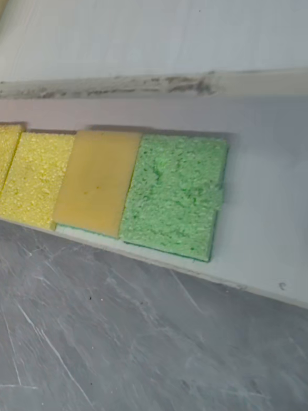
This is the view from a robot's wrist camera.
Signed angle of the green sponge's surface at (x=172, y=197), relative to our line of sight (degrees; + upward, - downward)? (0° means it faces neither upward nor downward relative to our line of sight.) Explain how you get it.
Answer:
Normal (right, down, forward): (-0.15, -0.37, -0.91)
Result: 23
